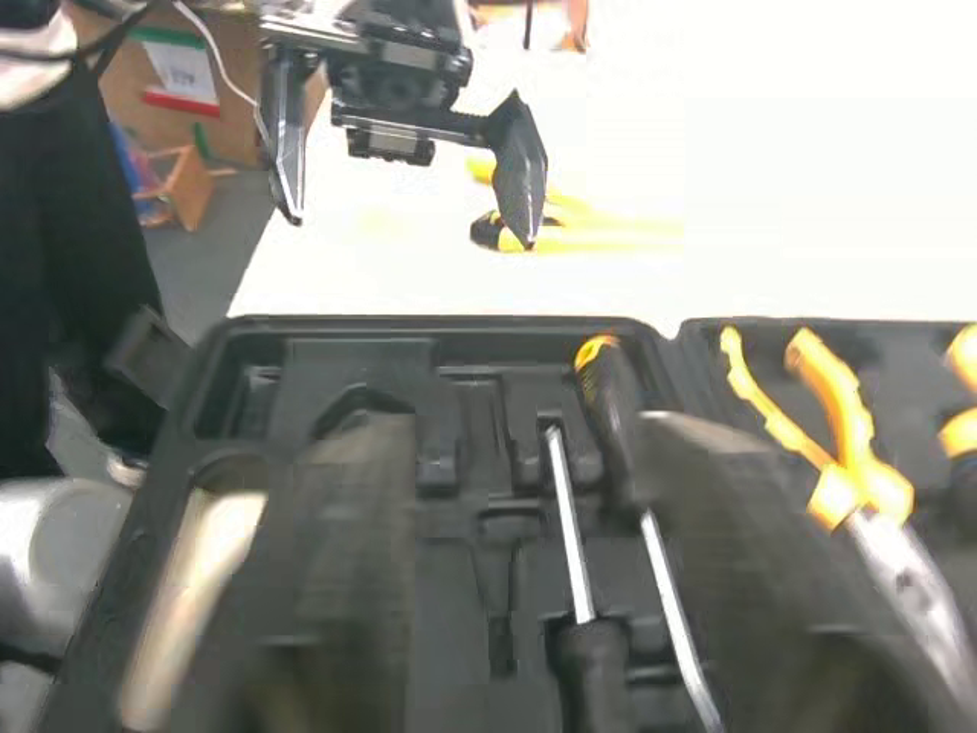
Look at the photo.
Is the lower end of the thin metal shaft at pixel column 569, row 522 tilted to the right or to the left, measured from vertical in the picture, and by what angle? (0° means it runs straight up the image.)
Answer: right by 10°
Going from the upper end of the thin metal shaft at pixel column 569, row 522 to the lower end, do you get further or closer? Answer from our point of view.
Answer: closer
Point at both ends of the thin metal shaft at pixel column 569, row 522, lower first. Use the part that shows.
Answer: column 586, row 623 and column 552, row 427
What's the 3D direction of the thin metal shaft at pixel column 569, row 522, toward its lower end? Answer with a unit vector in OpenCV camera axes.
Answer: x=0.05, y=0.66, z=-0.75
